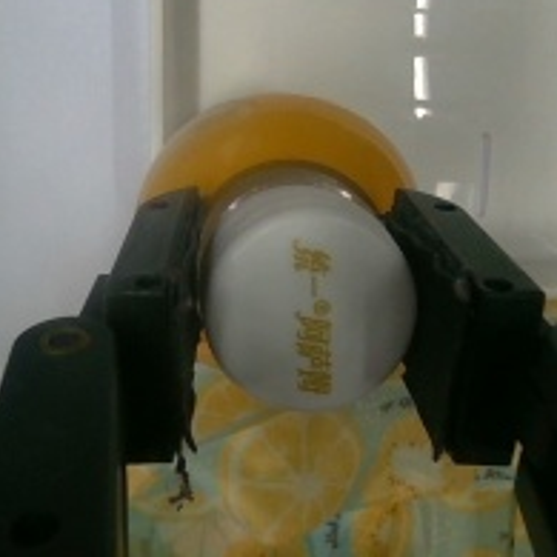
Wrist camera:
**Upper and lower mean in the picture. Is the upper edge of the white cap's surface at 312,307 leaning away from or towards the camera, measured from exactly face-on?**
Towards

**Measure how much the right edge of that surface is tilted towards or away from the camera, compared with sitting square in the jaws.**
Away by 1°

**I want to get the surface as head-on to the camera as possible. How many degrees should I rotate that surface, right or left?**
Turn it left by 8°

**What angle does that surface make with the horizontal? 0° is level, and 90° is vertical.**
2°

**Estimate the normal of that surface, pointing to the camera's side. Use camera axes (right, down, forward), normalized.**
x=0.08, y=0.28, z=-0.96

